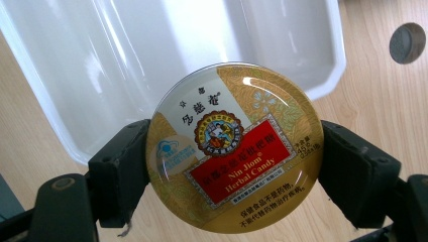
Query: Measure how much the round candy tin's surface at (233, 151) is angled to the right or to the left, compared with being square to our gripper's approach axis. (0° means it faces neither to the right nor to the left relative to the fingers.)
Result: 1 degree to the right
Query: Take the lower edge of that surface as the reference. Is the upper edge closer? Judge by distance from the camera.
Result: yes
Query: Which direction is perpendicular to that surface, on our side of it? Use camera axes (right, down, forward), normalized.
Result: [0.03, 0.20, -0.98]
